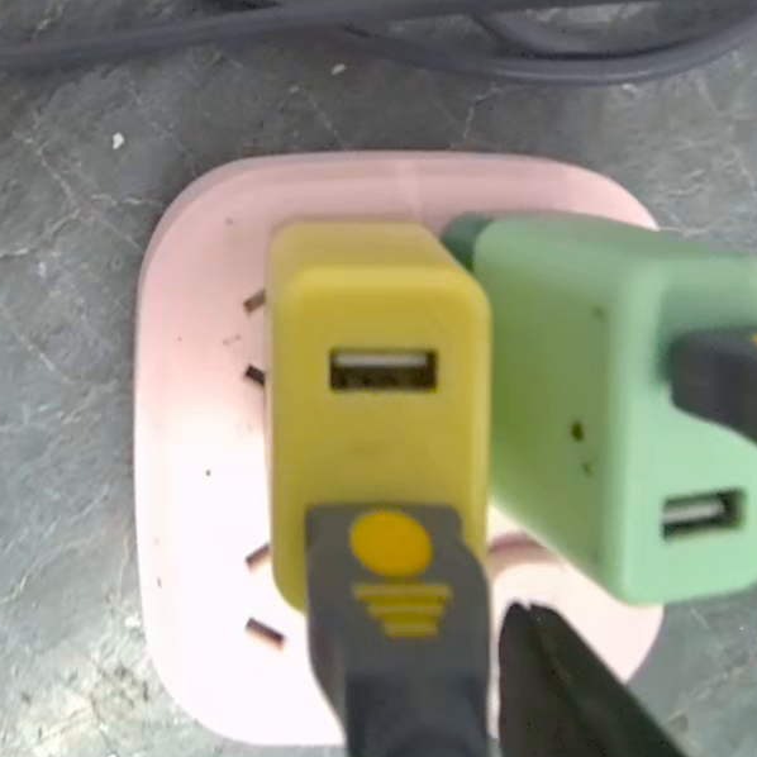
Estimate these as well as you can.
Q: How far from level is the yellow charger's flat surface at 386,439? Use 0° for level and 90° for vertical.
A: 9°.
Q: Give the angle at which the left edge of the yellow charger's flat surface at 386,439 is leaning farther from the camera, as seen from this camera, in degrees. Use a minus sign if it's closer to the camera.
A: -7
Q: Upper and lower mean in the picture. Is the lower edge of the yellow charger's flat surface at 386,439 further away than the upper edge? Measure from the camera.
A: Yes.
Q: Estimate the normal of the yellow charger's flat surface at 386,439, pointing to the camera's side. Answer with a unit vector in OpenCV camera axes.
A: (0.11, 0.22, -0.97)
